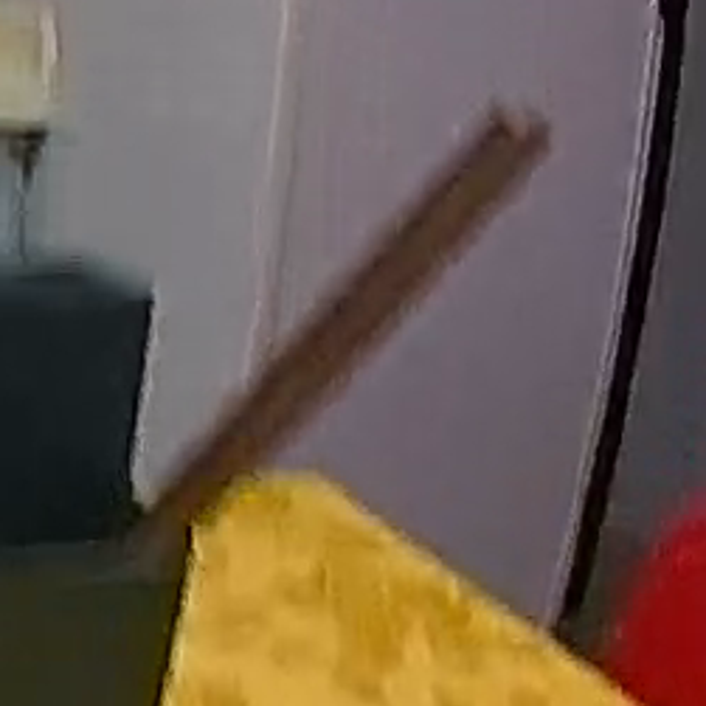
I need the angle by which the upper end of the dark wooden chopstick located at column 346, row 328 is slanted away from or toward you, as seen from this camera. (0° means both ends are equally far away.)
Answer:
0 degrees.
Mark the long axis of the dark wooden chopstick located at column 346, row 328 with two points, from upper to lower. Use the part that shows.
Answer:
column 538, row 116 and column 145, row 536
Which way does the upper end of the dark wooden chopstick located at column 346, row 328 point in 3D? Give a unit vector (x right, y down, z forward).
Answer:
(0.71, -0.71, -0.01)
